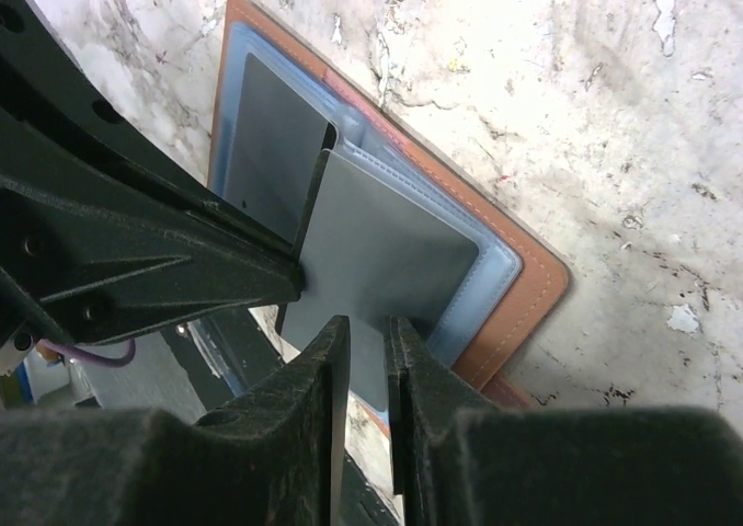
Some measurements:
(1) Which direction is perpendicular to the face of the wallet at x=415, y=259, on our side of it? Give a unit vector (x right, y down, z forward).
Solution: (-0.57, 0.29, -0.77)
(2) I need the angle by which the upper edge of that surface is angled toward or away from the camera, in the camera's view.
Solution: 19 deg toward
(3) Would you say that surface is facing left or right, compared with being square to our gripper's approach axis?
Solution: left
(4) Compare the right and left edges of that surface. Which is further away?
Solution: left
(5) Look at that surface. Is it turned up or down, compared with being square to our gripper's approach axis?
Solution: up
